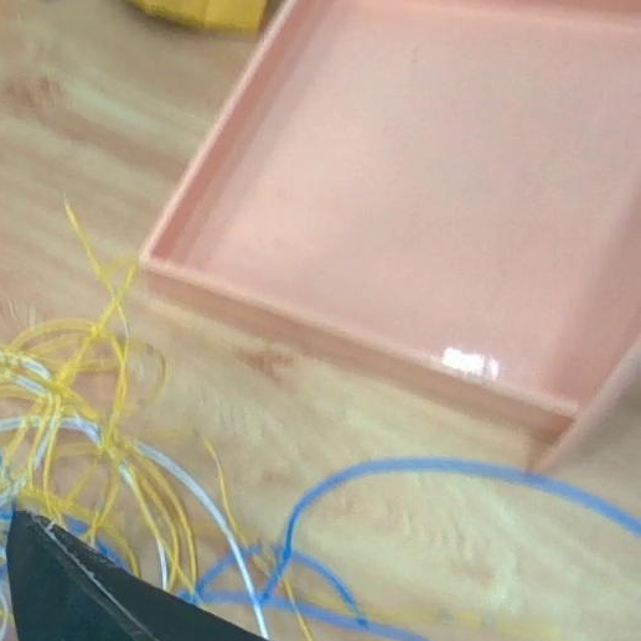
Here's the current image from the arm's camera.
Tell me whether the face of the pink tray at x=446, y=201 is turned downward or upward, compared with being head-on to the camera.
Up
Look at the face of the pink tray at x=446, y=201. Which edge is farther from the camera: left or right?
Right
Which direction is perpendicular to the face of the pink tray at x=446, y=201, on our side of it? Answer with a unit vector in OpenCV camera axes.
x=0.12, y=-0.45, z=-0.89
